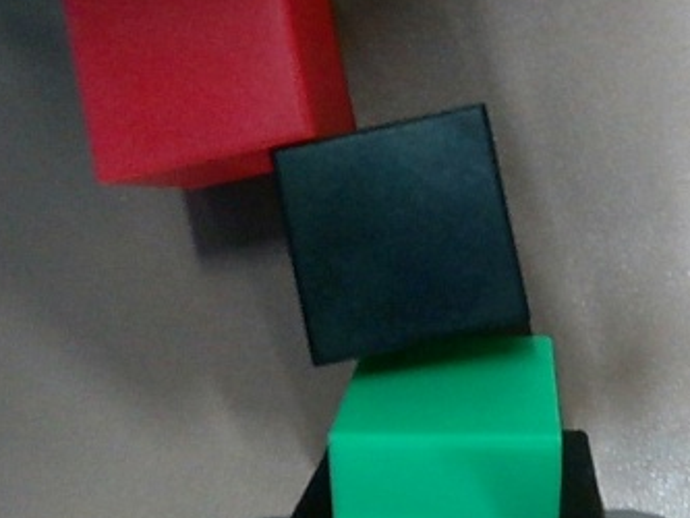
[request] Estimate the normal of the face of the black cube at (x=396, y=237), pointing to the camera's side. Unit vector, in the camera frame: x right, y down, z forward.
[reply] x=-0.19, y=0.15, z=-0.97
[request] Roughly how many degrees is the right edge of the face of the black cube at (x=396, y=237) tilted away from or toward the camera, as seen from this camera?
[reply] 7° toward the camera.
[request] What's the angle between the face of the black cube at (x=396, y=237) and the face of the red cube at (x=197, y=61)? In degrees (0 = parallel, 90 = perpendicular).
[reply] 2°.
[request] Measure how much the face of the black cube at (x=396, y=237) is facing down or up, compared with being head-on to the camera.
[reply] 7° down.
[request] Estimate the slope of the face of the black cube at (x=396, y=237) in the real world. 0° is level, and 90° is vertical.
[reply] 1°.
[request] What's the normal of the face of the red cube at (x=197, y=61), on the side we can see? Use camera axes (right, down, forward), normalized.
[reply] x=-0.23, y=0.14, z=-0.96
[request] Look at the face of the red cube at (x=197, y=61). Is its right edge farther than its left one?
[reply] No.
